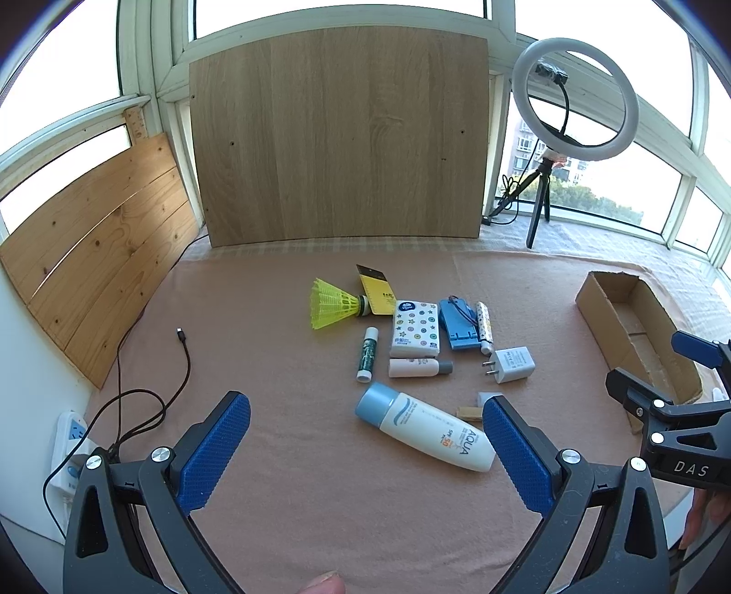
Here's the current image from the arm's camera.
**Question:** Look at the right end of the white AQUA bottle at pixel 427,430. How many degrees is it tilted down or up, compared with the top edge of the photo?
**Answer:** down by 27°

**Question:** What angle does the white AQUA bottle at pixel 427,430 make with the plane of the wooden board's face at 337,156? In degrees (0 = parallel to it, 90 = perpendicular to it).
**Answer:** 31°

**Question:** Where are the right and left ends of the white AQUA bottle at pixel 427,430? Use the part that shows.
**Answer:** 493,462 and 362,394

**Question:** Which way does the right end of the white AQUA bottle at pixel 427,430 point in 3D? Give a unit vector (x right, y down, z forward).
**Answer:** x=0.84, y=0.40, z=-0.36

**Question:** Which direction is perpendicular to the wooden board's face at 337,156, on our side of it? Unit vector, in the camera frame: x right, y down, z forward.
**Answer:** x=-0.01, y=0.53, z=-0.85

